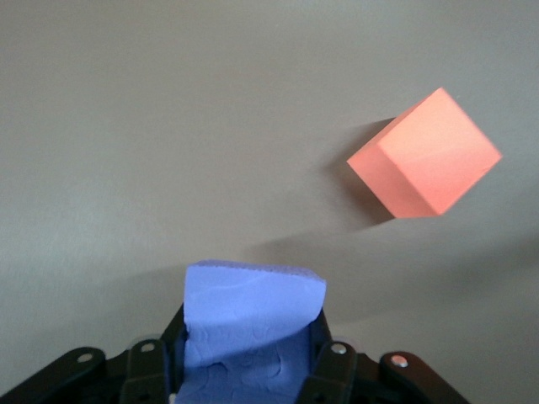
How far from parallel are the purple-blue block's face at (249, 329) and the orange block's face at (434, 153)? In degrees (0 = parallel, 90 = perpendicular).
5 degrees.

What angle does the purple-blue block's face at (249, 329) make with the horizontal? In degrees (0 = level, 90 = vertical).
6 degrees.

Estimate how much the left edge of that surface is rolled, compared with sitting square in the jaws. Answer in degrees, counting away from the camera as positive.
-3

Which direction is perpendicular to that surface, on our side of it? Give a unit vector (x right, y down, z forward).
[0.04, -0.15, -0.99]

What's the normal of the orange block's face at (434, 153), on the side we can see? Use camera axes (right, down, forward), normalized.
[0.07, -0.07, -1.00]

